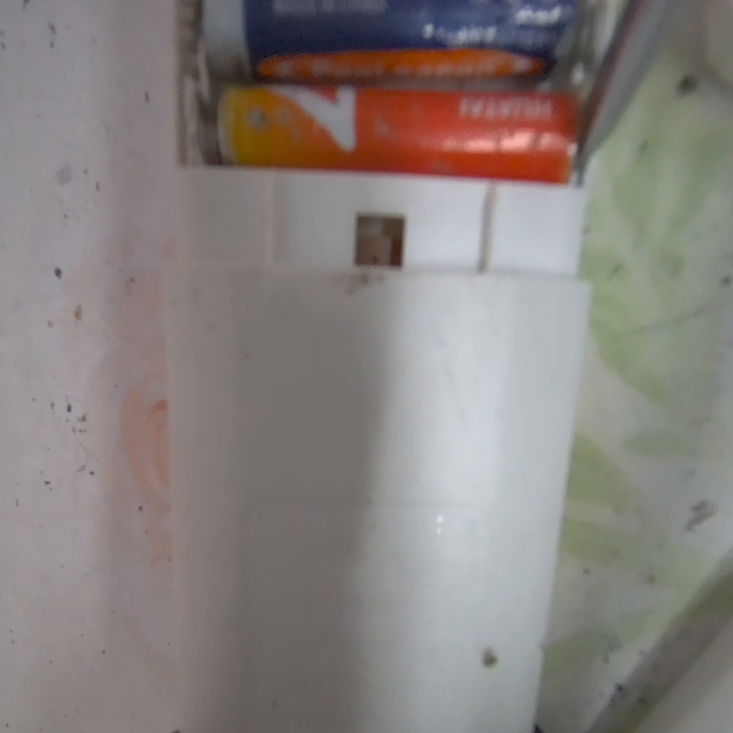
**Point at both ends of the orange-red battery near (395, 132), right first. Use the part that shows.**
(578, 143) and (216, 122)

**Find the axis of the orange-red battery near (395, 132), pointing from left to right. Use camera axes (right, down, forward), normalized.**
[1.00, 0.08, -0.04]

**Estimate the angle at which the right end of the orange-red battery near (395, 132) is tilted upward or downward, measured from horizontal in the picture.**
3 degrees down.

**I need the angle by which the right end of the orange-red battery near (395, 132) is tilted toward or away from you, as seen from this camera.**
1 degree toward.

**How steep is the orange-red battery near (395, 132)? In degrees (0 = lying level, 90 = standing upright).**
21 degrees.

